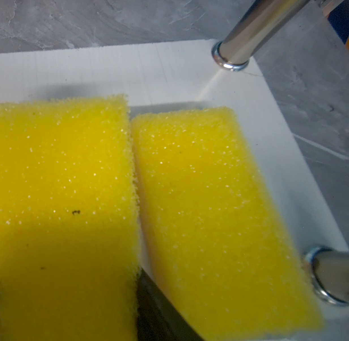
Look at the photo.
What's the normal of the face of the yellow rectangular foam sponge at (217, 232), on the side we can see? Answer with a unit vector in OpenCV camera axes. [0.47, -0.30, -0.83]
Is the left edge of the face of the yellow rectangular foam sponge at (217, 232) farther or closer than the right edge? Closer.
